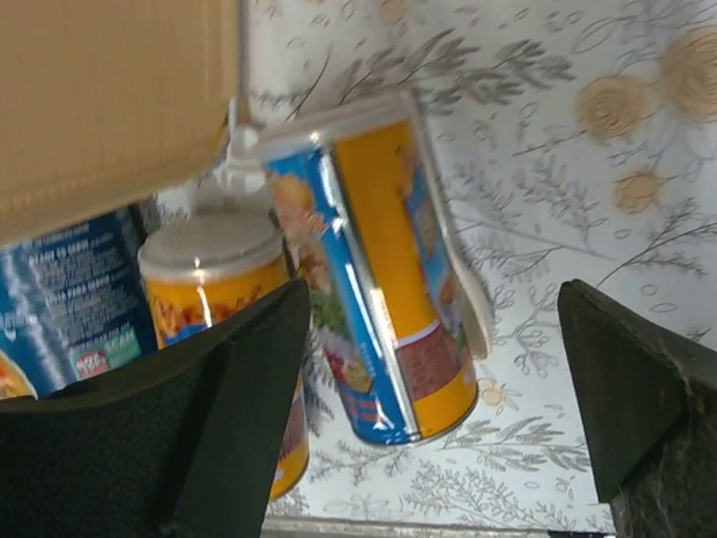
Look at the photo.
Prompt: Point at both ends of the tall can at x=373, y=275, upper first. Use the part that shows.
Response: x=324, y=117 and x=425, y=440

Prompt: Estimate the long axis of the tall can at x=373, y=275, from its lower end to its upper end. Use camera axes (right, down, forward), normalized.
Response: [-0.29, -0.91, -0.29]

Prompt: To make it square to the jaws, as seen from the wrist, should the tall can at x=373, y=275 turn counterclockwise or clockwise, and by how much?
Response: Turn it 17 deg clockwise.

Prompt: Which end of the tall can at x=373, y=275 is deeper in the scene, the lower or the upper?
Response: Lower.

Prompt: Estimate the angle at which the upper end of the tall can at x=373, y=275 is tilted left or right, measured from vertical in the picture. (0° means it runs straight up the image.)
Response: 17 deg left.

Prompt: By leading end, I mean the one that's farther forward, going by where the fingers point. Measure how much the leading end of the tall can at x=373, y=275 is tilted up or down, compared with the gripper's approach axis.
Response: 55 deg up.

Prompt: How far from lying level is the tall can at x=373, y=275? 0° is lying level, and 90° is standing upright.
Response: 1 deg.

